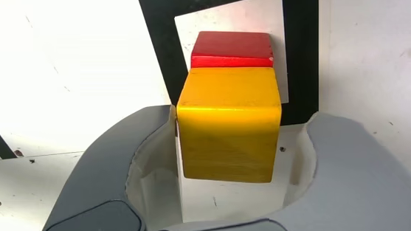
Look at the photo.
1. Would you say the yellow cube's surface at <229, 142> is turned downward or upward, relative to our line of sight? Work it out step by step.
Normal (right, down, forward): (-0.10, 0.45, -0.89)
Result: downward
